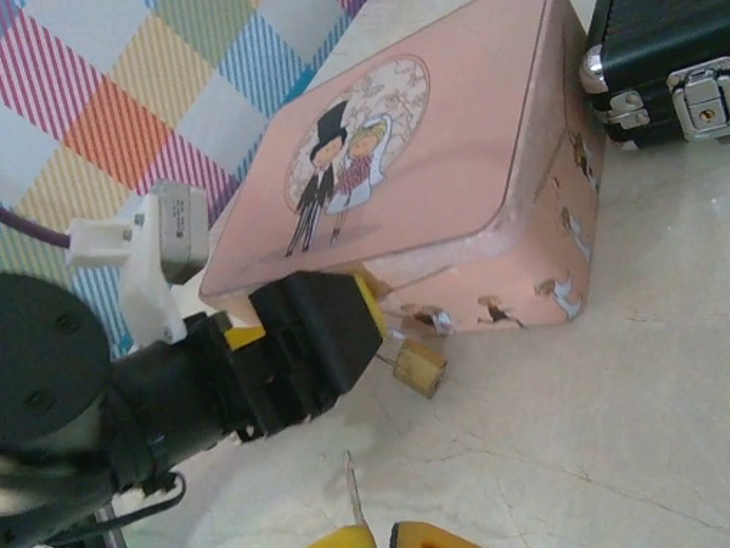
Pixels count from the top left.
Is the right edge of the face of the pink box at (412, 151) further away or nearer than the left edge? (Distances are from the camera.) nearer
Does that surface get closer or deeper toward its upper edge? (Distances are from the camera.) deeper
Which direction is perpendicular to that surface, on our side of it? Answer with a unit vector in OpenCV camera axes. (-0.64, -0.50, -0.58)
